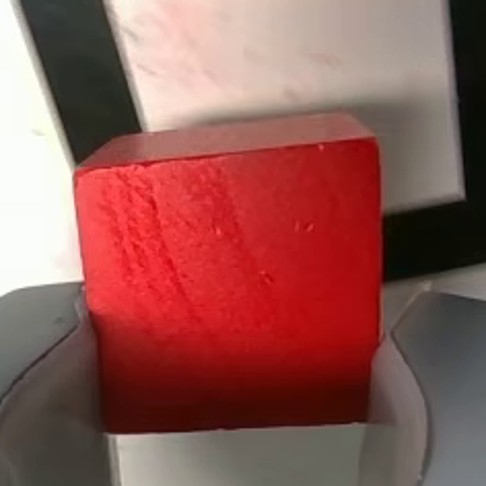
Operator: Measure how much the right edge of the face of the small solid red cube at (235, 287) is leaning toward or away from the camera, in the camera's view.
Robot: 1 deg toward the camera
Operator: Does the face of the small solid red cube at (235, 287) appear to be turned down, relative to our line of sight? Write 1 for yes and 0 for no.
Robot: 1
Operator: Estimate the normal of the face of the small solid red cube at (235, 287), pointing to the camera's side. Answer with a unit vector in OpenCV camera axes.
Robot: x=-0.01, y=0.15, z=-0.99
